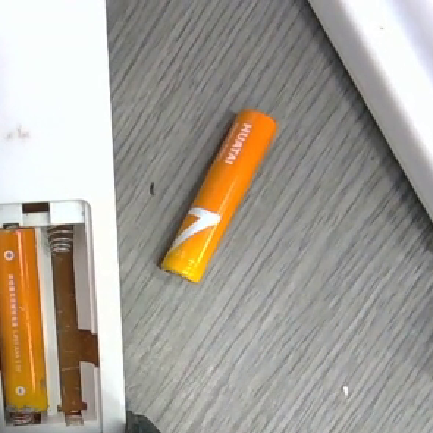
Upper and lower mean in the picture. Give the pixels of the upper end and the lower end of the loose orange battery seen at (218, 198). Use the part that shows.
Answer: (261, 112) and (178, 276)
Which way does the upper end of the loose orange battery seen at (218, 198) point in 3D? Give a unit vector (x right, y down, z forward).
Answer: x=0.43, y=-0.88, z=0.22
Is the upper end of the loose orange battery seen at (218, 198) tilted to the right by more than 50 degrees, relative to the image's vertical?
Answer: No
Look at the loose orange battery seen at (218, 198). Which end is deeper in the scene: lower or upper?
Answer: The upper end
